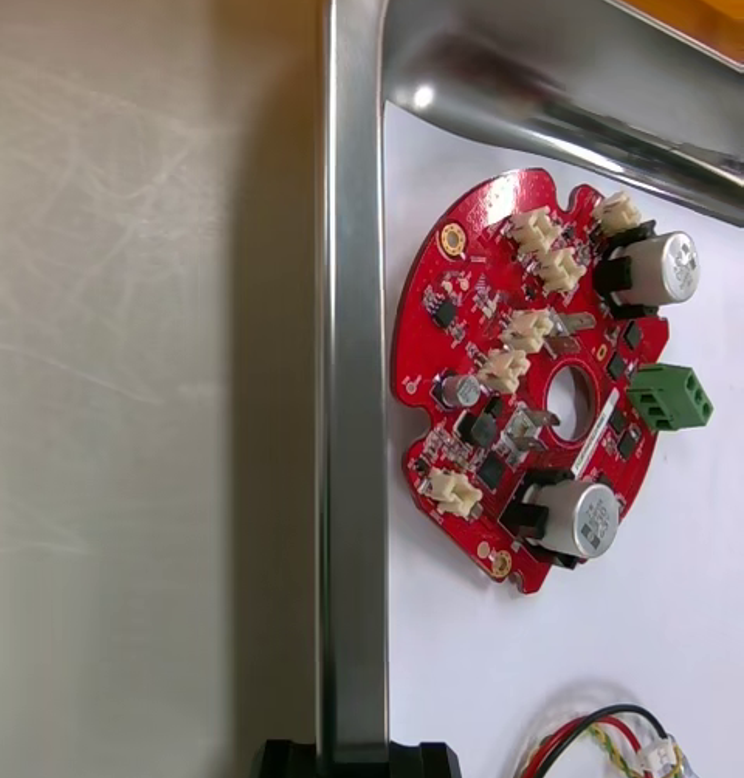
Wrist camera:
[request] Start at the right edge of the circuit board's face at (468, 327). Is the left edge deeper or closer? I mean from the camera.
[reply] closer
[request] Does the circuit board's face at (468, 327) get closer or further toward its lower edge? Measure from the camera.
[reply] closer
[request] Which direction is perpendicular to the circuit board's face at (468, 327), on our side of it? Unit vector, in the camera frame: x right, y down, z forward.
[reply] x=0.50, y=-0.11, z=-0.86
